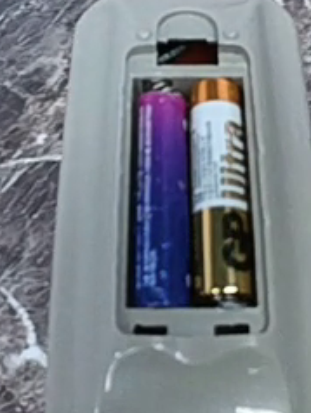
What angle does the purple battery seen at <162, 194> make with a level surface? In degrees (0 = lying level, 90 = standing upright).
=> 9 degrees
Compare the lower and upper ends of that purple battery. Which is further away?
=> the upper end
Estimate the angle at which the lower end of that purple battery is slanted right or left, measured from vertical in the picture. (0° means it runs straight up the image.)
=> 1 degree left
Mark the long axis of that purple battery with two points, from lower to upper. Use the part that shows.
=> <161, 306> and <164, 82>
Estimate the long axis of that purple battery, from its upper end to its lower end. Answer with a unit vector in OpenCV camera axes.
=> x=-0.02, y=0.91, z=-0.42
